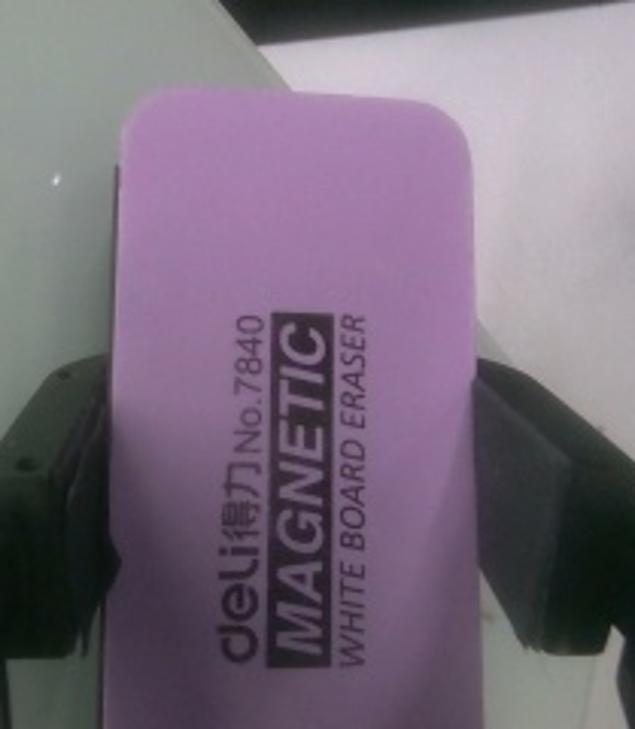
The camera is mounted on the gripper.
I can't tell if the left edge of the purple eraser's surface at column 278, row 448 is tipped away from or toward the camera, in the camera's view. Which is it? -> toward the camera
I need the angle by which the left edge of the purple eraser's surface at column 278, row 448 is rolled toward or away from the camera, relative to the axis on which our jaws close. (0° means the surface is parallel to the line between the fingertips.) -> 6 degrees toward the camera
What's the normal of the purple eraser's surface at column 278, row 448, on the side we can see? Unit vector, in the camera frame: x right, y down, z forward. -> (0.24, -0.11, -0.96)
